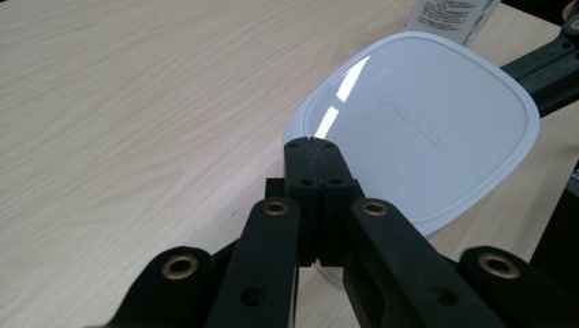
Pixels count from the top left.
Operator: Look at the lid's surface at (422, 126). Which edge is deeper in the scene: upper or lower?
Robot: upper
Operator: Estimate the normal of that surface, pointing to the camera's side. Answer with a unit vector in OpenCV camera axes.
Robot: x=-0.22, y=-0.34, z=-0.91
